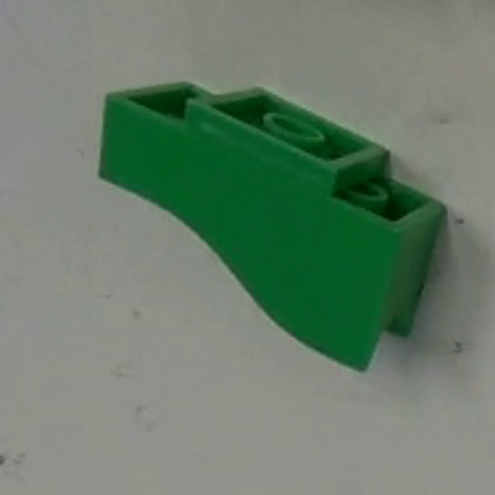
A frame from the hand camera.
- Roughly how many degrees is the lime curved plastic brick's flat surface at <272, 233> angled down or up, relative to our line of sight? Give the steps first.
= Normal (right, down, forward): x=-0.46, y=0.25, z=-0.85
Result: 15° down
